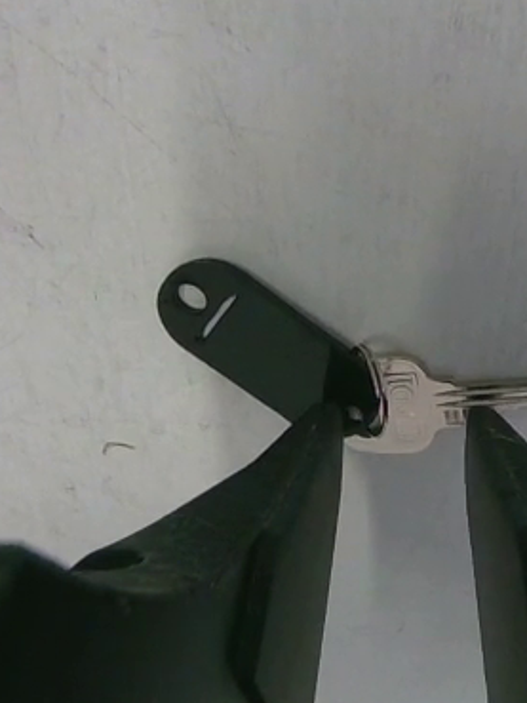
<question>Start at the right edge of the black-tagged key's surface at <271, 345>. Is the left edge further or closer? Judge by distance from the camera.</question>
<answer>further</answer>
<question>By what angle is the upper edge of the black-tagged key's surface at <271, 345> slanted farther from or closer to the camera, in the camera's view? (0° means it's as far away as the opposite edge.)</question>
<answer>closer by 31 deg</answer>
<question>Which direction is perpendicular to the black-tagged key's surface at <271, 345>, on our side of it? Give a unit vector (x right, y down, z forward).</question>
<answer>(-0.27, 0.50, -0.82)</answer>
